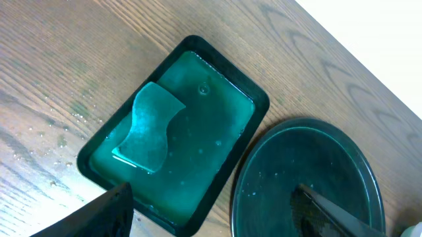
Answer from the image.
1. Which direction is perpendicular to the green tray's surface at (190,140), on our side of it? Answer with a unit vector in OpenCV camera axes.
x=0.36, y=-0.21, z=-0.91
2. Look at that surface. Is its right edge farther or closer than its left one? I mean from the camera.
Farther
